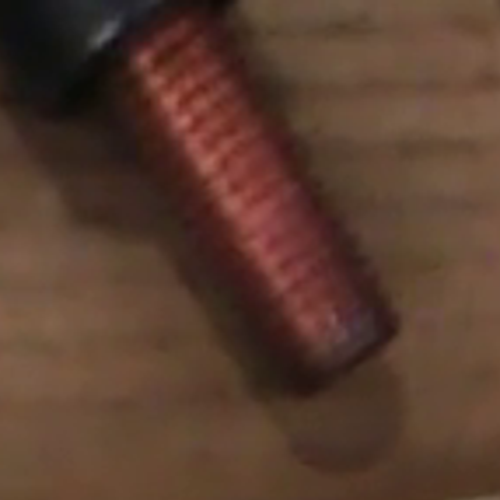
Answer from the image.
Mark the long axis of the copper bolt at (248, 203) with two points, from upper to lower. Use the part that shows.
(141, 30) and (351, 369)
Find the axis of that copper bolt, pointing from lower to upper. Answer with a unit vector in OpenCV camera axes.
(-0.55, -0.83, -0.11)
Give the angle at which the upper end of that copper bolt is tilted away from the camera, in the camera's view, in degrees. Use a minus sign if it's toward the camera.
-5
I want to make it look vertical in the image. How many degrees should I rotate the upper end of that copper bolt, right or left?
turn it 32 deg right
